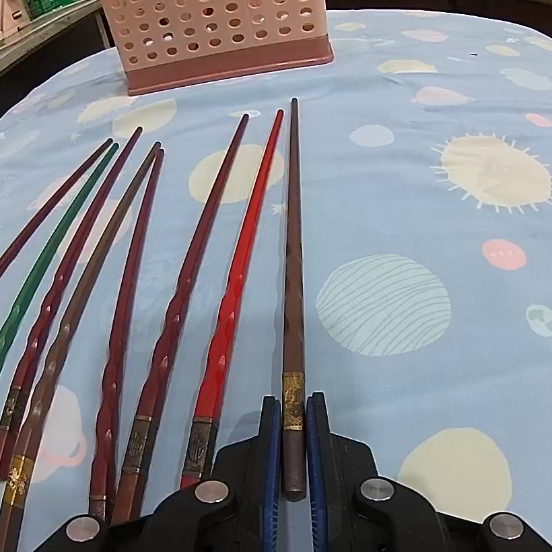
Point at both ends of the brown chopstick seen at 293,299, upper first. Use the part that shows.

294,98 and 292,501

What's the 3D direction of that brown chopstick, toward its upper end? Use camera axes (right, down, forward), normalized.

(0.03, -0.75, 0.66)

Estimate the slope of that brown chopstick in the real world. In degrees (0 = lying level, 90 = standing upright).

0°

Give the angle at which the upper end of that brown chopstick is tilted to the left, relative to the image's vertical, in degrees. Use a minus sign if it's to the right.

0

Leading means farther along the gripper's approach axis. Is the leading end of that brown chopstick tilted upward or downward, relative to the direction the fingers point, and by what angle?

38° upward

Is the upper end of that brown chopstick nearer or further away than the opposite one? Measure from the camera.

further away

